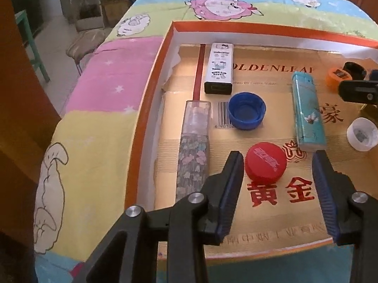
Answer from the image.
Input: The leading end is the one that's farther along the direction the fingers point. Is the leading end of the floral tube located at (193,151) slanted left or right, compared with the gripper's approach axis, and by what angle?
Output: 7 deg left
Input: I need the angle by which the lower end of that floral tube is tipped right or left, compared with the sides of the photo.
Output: 6 deg left
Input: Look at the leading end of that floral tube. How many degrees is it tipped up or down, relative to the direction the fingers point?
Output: 34 deg up
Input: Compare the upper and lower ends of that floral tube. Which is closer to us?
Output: the lower end
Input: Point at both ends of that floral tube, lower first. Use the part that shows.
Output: (189,203) and (201,100)
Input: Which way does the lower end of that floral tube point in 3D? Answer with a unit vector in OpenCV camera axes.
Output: (-0.14, 0.87, -0.47)
